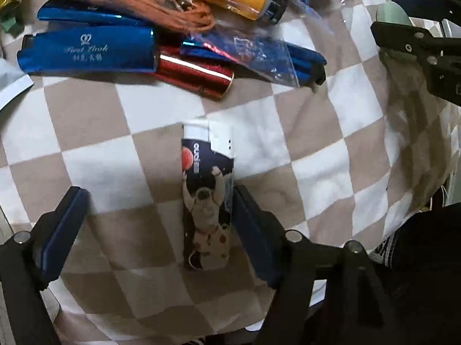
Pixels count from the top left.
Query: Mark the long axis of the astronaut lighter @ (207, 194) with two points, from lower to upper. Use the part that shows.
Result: (207, 269) and (204, 118)
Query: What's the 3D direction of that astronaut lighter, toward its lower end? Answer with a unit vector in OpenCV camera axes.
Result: [0.04, 0.99, 0.16]
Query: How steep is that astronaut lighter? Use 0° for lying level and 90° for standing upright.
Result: 2°
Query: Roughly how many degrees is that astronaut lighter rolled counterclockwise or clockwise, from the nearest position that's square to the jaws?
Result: counterclockwise by 4°
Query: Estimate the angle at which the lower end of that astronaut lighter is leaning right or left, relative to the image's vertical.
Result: right by 1°
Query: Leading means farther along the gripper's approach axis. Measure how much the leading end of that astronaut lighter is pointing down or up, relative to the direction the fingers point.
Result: up by 72°
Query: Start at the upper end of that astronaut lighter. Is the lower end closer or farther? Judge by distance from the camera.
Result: farther
